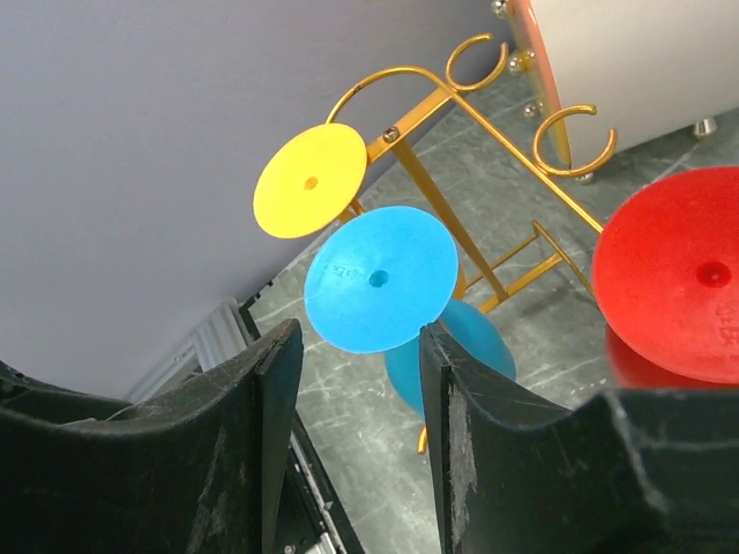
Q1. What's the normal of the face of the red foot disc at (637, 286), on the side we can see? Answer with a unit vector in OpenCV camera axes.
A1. x=-0.36, y=-0.27, z=-0.89

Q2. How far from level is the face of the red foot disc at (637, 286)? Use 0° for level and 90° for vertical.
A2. 9°.

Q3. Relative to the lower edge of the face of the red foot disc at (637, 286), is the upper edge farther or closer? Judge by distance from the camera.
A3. Farther.

